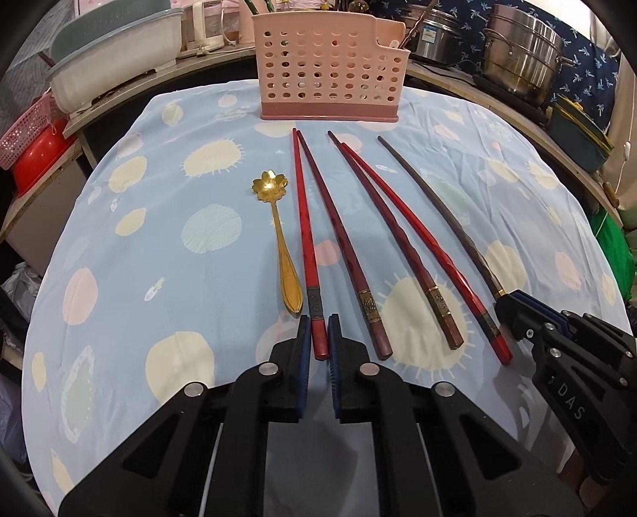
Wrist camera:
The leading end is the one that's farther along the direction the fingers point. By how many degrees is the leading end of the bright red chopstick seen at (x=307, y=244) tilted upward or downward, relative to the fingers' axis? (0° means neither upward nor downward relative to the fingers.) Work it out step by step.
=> Ends: upper (x=293, y=128); lower (x=322, y=360)
Axis, lower to upper (right, down, forward): (-0.12, -0.82, 0.55)
Fingers: (-0.01, -0.27, 0.96)
Result: Up by 41 degrees
